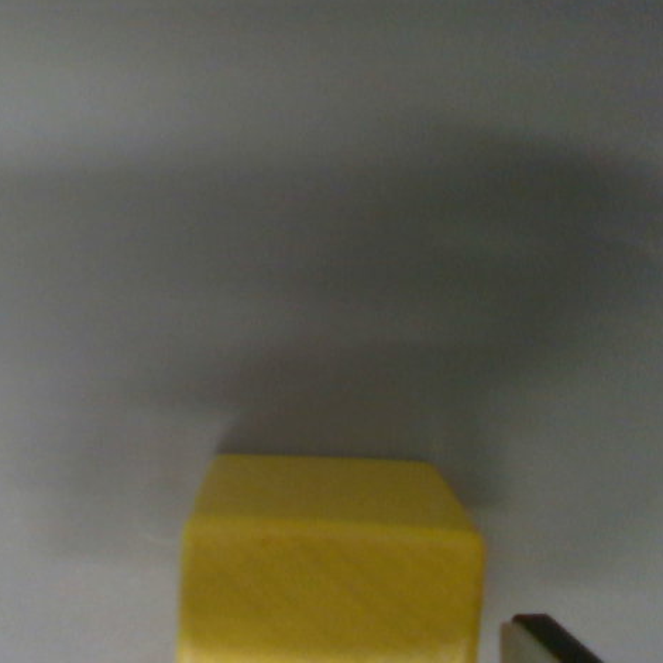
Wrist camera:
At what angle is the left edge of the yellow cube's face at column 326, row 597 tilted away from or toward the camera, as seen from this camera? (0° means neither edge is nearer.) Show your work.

Normal (right, down, forward): (0.08, -0.03, -1.00)
Result: toward by 4 deg

